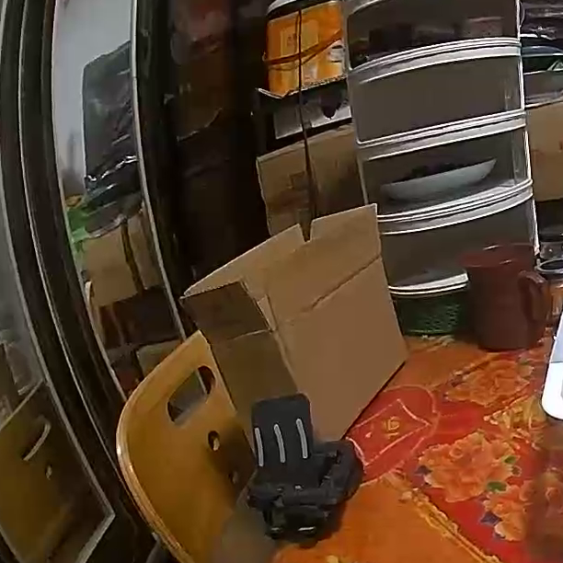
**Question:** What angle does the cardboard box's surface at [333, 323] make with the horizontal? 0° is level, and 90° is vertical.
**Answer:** 90 degrees.

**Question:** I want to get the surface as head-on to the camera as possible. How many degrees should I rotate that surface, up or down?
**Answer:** Turn it 6 degrees down.

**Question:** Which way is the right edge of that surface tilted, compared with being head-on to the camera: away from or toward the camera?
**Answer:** Away.

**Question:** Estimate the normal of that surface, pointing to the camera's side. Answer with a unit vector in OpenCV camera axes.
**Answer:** (0.72, -0.10, -0.69)

